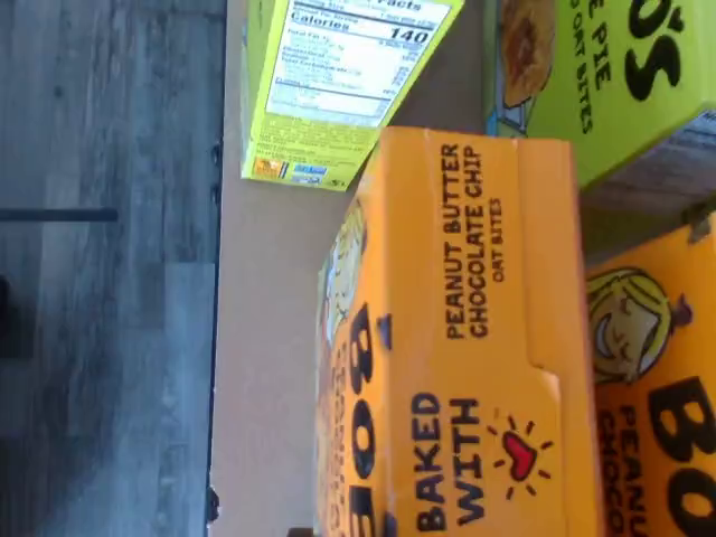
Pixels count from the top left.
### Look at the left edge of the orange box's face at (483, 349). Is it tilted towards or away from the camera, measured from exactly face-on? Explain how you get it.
Normal (right, down, forward): x=0.15, y=-0.23, z=-0.96
Result: towards

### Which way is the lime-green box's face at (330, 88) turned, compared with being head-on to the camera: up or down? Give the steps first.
Normal (right, down, forward): x=-0.05, y=0.97, z=-0.25
Result: down

